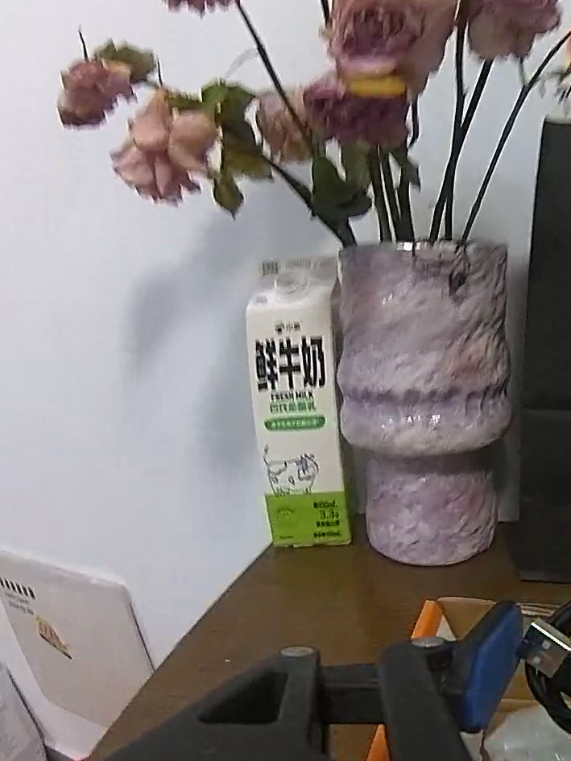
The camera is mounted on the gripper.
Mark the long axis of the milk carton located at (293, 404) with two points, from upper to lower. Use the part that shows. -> (287, 260) and (312, 548)
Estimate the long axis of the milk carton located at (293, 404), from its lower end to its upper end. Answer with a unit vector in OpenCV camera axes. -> x=-0.09, y=-0.98, z=-0.16
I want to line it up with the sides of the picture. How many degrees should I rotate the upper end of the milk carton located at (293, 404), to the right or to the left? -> turn it 5 degrees right
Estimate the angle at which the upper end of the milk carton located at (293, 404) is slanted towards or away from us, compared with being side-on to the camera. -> 12 degrees towards
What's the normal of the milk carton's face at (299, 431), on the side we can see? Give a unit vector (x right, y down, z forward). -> x=-0.26, y=0.19, z=-0.95
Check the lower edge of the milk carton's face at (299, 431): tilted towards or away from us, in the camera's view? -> away
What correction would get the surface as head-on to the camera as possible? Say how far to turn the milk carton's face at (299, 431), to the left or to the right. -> turn it 14 degrees right
